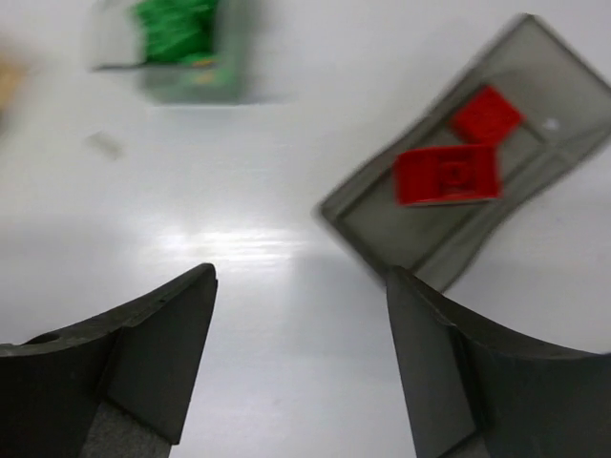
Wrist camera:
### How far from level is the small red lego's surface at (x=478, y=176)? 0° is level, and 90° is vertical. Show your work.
Normal (right, down, forward): x=-0.03, y=-0.02, z=-1.00
Up: x=-0.10, y=-0.04, z=-0.99
Result: 5 degrees

